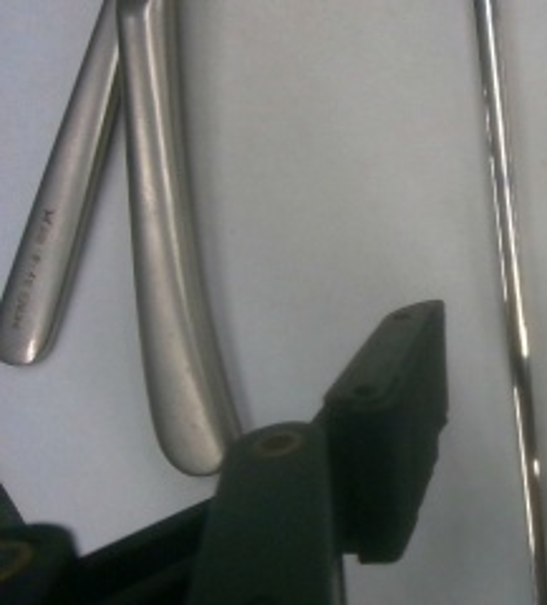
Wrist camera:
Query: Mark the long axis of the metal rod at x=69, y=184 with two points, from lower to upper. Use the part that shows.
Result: x=24, y=365 and x=114, y=2
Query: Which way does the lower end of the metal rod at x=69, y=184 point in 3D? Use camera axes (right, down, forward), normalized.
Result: (-0.22, 0.97, 0.12)
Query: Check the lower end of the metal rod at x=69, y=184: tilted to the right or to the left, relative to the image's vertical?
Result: To the left.
